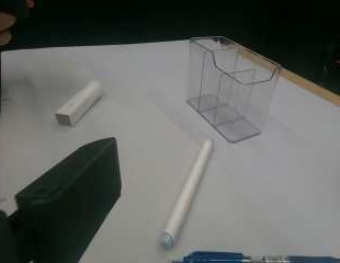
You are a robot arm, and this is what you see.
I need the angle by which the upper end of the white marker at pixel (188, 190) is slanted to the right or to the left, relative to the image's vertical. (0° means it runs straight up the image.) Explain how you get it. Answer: Ends: upper (210, 139); lower (164, 248)
Result: to the right by 23°
